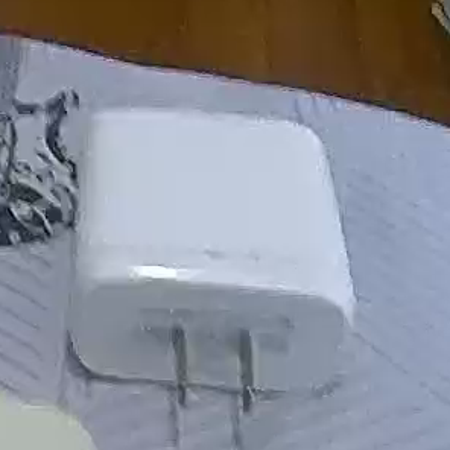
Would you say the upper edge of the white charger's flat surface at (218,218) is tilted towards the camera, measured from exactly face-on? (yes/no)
no

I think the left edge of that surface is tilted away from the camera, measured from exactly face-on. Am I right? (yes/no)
no

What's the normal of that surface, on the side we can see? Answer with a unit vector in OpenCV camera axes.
(0.12, -0.75, -0.65)

